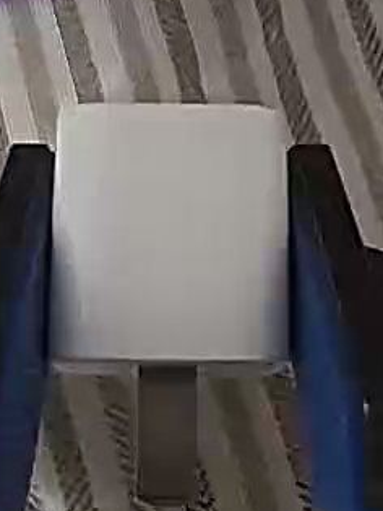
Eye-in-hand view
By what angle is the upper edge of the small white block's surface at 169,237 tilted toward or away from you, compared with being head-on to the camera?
7 deg away

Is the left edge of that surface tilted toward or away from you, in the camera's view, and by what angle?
1 deg toward

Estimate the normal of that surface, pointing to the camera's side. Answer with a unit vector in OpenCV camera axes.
[0.04, -0.10, -0.99]

